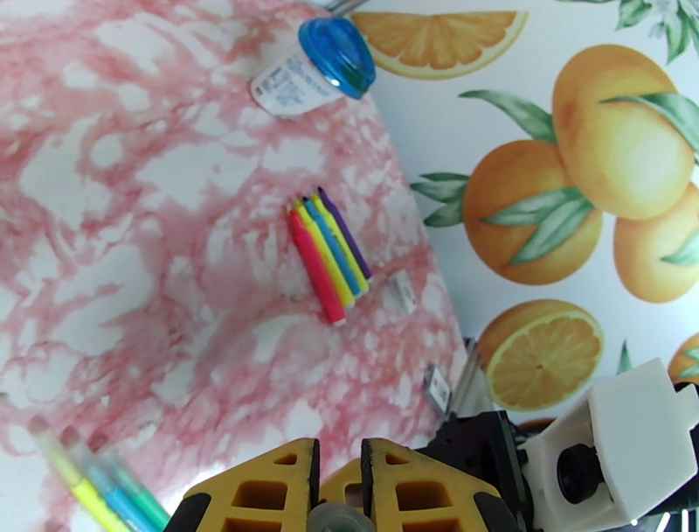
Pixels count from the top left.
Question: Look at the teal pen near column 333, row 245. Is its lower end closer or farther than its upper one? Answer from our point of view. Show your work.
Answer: Ends: lower column 360, row 294; upper column 306, row 196
Axis, upper to lower (right, down, forward): x=0.47, y=0.85, z=0.23
Result: Farther

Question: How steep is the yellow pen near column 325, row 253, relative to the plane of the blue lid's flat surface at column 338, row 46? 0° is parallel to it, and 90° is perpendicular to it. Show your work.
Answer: Ends: upper column 298, row 201; lower column 352, row 306
Axis, lower to upper (right, down, forward): x=-0.44, y=-0.88, z=-0.20
Other normal: x=0.63, y=-0.10, z=-0.77
Result: 2 degrees

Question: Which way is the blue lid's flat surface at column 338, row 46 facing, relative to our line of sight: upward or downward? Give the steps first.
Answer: Normal (right, down, forward): x=0.63, y=-0.10, z=-0.77
Result: Up

